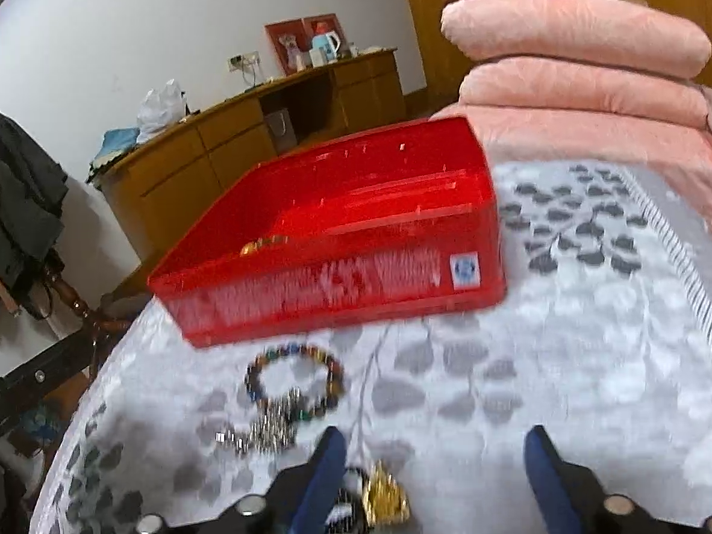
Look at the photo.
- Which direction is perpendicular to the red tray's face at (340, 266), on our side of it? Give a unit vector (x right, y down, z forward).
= x=-0.16, y=0.56, z=-0.81
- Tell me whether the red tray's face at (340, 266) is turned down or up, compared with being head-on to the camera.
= Down.
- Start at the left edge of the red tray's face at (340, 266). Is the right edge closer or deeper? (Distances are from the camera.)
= Closer.
